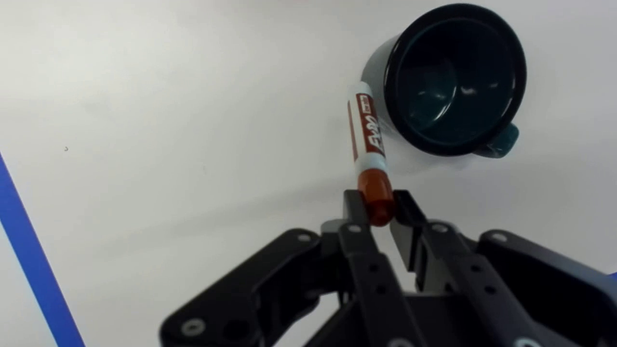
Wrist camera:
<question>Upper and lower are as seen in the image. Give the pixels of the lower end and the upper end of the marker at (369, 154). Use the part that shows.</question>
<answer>(380, 226) and (358, 82)</answer>
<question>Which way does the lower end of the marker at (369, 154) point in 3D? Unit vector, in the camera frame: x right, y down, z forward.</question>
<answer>x=-0.02, y=0.69, z=-0.72</answer>
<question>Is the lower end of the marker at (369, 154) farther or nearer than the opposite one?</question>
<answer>Nearer.</answer>
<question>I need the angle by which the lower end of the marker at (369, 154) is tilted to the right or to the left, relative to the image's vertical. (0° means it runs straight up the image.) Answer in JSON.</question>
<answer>{"direction": "right", "degrees": 9}</answer>
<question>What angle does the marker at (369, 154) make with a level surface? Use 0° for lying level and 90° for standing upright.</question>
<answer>57 degrees.</answer>
